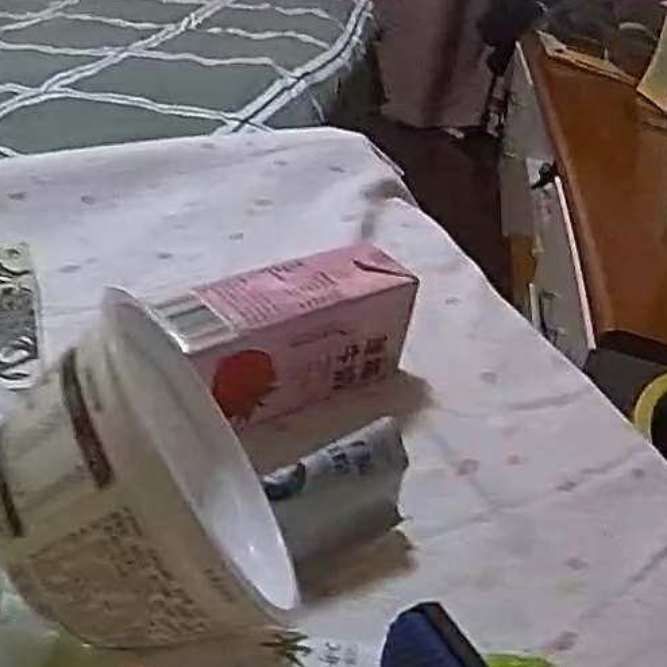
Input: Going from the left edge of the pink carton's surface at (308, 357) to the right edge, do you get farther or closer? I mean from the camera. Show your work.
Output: Normal (right, down, forward): (0.66, 0.45, -0.61)
Result: farther
